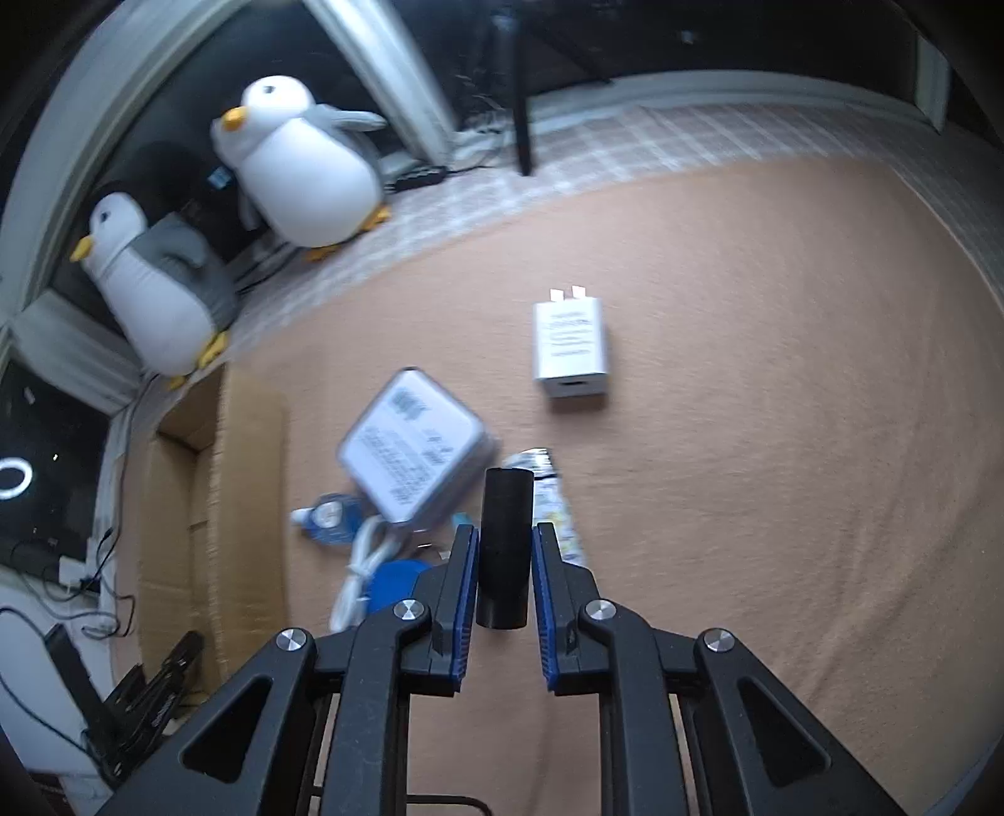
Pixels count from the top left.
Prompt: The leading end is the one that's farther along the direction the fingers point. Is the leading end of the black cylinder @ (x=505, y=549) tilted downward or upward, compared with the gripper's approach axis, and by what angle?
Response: Up by 63 degrees

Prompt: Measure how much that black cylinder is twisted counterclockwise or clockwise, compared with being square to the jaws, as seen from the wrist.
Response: CW by 4 degrees

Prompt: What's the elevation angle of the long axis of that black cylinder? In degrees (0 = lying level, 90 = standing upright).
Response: 7 degrees

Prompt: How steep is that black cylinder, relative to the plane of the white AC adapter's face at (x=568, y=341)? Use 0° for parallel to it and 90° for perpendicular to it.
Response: 6 degrees

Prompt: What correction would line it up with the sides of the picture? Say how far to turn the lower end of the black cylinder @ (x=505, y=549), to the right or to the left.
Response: Turn it right by 3 degrees

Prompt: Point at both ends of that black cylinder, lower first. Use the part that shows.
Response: (x=500, y=629) and (x=509, y=468)

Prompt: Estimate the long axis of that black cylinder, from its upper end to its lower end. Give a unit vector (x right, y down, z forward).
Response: (-0.06, 0.96, -0.27)

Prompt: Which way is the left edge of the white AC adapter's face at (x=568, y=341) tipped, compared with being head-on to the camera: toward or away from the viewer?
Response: Away

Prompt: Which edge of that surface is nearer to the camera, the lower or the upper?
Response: Lower

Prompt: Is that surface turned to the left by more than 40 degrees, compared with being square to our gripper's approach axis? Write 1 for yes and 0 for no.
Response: 0

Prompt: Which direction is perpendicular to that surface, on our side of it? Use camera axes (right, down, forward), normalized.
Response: (-0.33, -0.38, -0.87)

